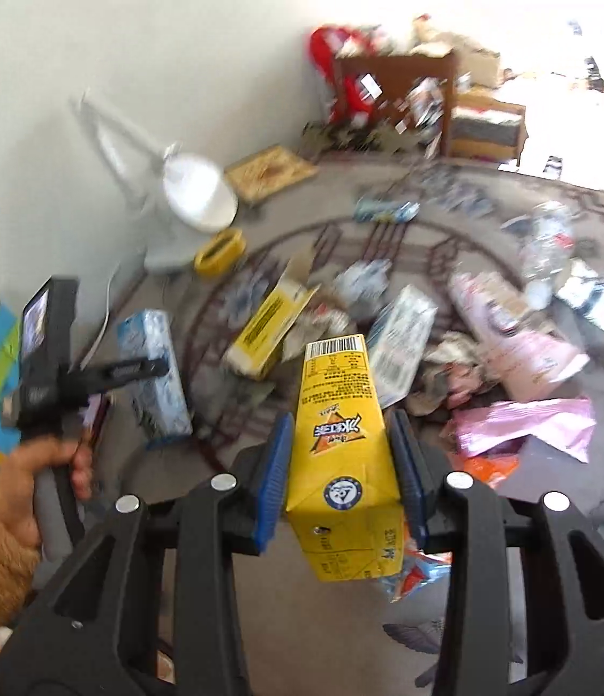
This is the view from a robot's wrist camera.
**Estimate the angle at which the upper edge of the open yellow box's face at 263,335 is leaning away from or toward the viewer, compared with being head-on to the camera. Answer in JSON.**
{"direction": "away", "degrees": 33}

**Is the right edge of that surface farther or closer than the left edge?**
closer

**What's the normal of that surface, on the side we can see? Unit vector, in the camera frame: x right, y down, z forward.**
[-0.19, -0.49, -0.85]

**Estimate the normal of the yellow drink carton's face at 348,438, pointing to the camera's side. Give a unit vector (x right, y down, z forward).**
[-0.17, -0.90, -0.41]

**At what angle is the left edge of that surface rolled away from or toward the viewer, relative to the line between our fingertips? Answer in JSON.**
{"direction": "away", "degrees": 7}

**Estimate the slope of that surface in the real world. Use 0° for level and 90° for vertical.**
31°

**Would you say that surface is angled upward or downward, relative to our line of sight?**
up

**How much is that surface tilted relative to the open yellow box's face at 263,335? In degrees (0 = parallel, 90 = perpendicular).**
35°

